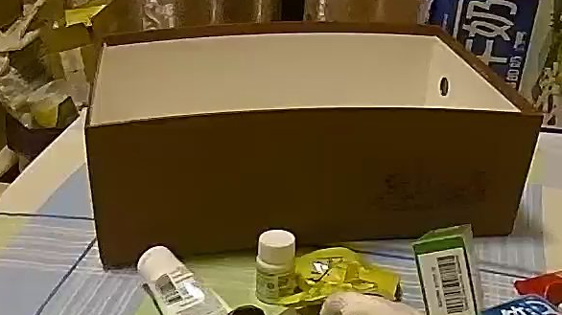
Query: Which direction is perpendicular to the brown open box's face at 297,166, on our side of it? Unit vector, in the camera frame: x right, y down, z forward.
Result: (0.17, 0.45, -0.88)
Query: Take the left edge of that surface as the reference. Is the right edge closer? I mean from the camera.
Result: Nope
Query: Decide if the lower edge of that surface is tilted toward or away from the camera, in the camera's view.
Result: Away from the camera
